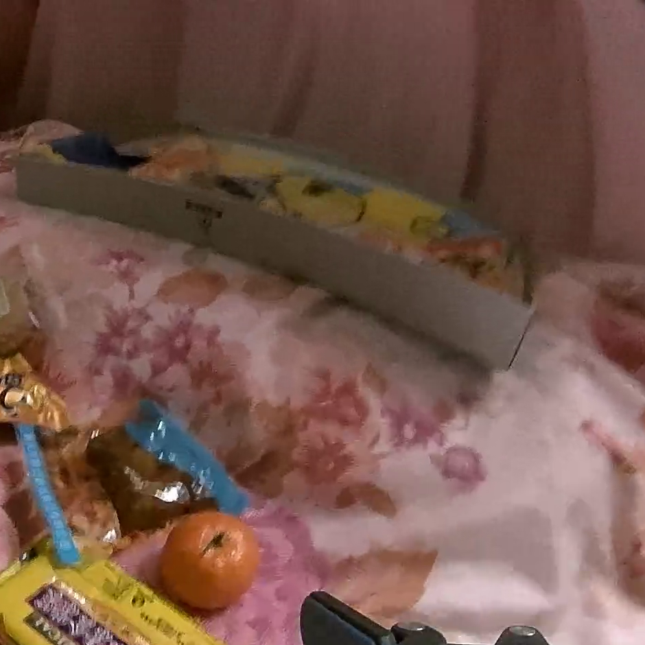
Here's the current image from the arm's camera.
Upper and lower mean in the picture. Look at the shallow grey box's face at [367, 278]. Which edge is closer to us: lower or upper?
The upper edge.
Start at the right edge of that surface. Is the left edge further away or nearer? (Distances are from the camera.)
Further away.
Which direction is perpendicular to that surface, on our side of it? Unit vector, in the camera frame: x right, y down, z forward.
[-0.34, 0.37, -0.87]
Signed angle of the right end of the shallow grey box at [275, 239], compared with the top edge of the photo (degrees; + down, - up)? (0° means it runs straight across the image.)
19
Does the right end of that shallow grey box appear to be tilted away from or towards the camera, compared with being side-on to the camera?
Towards the camera.
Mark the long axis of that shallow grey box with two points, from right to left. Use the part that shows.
[518, 349] and [14, 176]
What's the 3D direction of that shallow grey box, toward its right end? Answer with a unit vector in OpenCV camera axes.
[0.91, 0.37, -0.20]
